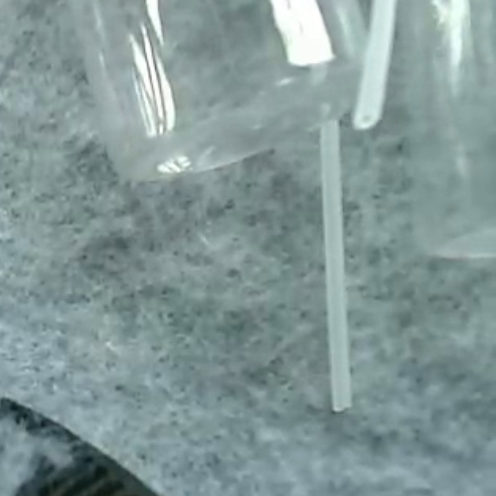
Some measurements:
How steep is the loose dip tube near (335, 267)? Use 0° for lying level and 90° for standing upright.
0°

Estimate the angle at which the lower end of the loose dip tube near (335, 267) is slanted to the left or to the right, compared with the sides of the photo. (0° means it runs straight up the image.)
right by 2°

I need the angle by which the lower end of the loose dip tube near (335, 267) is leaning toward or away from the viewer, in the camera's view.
toward by 7°

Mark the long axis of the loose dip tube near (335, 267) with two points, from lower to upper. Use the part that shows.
(341, 411) and (328, 120)

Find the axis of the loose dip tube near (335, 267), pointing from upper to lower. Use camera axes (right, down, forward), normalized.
[0.05, 0.99, -0.16]

